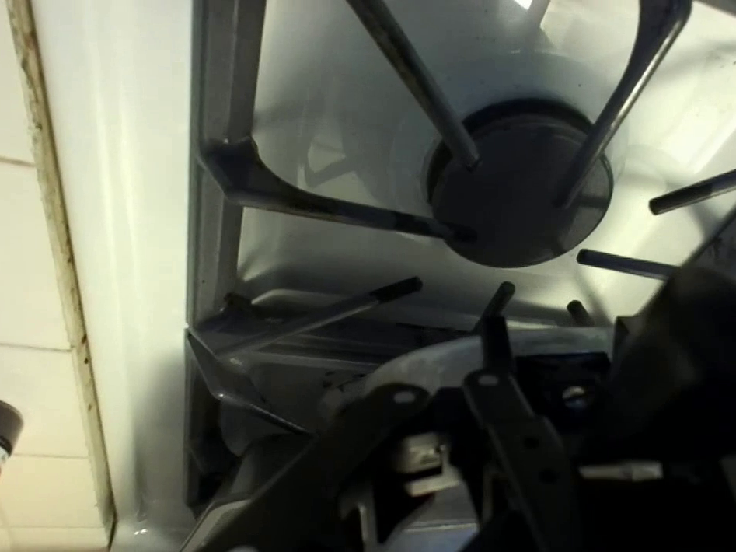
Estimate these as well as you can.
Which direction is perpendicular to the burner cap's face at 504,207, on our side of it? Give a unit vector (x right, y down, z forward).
x=0.03, y=0.56, z=-0.83
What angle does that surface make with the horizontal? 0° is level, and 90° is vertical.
12 degrees
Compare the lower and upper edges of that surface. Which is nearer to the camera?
Upper
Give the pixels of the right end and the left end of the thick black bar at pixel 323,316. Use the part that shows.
421,281 and 215,355
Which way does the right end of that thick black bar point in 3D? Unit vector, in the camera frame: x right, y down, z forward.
x=0.89, y=-0.33, z=-0.32
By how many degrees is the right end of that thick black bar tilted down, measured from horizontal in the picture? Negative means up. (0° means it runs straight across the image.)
-20
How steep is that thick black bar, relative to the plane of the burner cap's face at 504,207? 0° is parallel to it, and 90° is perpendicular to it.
6 degrees
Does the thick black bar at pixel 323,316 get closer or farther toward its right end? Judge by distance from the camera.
Closer
